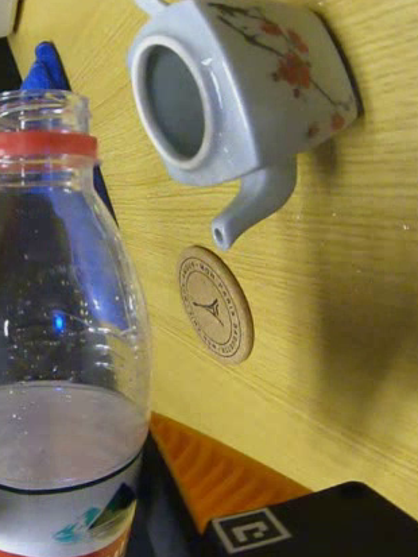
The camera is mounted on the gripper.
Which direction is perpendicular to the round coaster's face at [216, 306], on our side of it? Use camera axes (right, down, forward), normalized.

[-0.83, 0.36, -0.42]

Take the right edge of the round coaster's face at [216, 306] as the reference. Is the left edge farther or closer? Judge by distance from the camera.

Farther

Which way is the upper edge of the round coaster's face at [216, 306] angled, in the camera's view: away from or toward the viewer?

Toward

